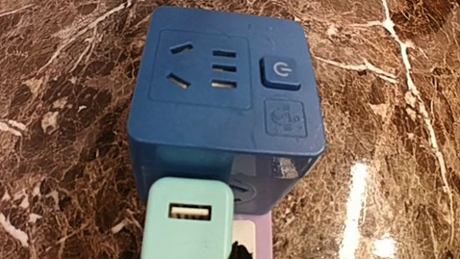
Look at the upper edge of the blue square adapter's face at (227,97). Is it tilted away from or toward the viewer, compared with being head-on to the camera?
Away from the viewer.

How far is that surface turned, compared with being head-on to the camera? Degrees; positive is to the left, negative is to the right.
-11

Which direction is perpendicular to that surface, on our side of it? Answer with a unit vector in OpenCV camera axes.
x=0.16, y=-0.48, z=-0.86

